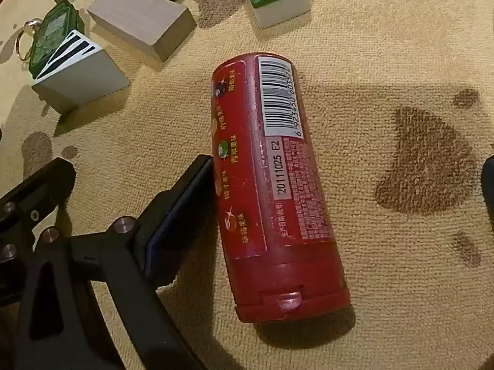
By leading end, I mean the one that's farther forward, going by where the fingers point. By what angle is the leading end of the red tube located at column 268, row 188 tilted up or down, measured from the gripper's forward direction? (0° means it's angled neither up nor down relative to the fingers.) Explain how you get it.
Ends: upper column 247, row 54; lower column 303, row 318
Axis, lower to upper (right, down, forward): x=-0.14, y=-0.95, z=0.29
Fingers: x=0.30, y=-0.58, z=0.76
Result: 40° up
